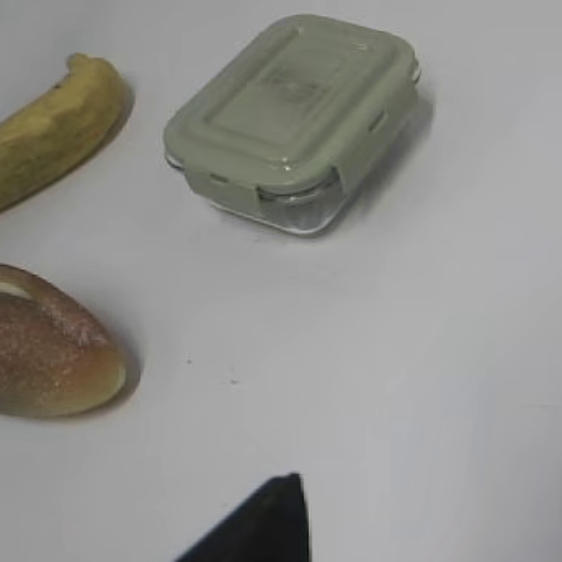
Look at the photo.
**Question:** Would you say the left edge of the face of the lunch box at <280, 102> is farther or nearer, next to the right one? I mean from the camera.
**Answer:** farther

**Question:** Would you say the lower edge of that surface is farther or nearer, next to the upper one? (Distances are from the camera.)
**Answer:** nearer

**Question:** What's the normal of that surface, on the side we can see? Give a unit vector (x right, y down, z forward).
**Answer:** x=-0.24, y=-0.63, z=-0.74

